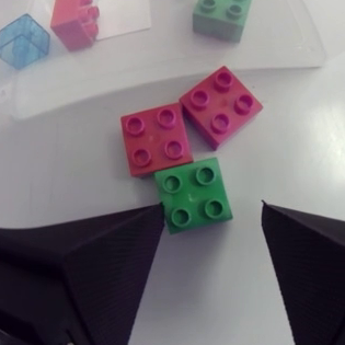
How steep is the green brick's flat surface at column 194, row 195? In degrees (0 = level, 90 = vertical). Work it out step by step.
Normal (right, down, forward): [-0.18, -0.04, -0.98]
Up: [-0.10, -0.07, -0.99]
Result: 5 degrees

